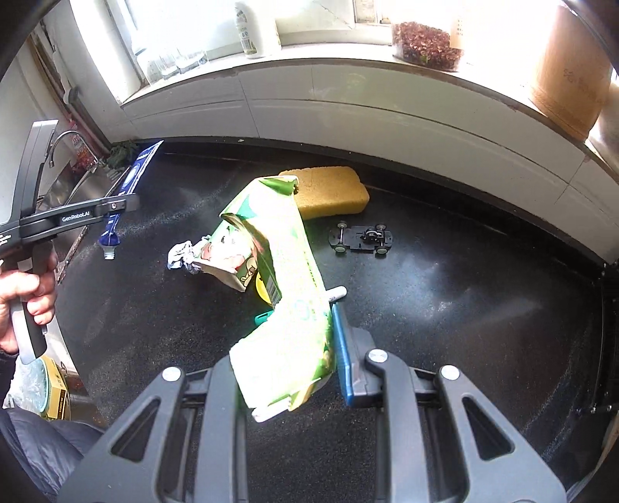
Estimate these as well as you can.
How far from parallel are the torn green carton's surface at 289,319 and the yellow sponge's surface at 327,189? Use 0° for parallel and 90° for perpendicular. 25°
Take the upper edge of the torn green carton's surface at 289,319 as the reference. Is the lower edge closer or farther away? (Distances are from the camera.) closer
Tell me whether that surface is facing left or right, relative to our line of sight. right
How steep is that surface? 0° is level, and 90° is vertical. 42°
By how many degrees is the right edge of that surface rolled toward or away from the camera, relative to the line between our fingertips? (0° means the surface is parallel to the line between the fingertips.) away from the camera by 32°
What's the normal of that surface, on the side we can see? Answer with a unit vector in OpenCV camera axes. (0.53, -0.55, -0.65)
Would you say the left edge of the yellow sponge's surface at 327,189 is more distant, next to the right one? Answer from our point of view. no
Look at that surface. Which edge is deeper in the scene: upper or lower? the upper edge
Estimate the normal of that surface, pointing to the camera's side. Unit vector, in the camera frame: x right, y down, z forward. (0.19, -0.43, -0.88)
